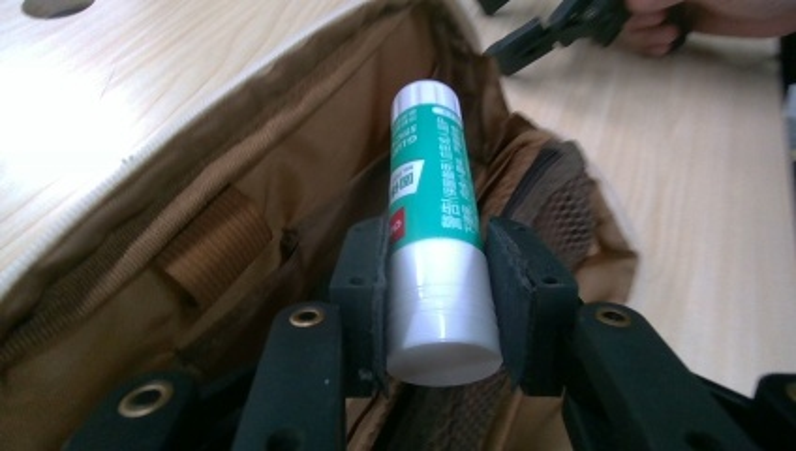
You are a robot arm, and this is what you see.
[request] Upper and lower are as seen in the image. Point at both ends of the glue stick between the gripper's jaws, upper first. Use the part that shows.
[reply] (427,79) and (440,386)
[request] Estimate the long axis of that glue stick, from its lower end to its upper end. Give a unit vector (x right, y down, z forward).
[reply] (0.01, -0.83, 0.55)
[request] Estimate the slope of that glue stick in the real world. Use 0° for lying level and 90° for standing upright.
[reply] 1 deg.
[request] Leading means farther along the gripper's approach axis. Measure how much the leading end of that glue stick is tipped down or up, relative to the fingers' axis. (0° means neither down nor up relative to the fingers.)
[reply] 39 deg up.
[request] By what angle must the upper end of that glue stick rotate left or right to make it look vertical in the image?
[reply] Turn it 2 deg right.
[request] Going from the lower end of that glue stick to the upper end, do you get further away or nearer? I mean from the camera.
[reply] Further away.
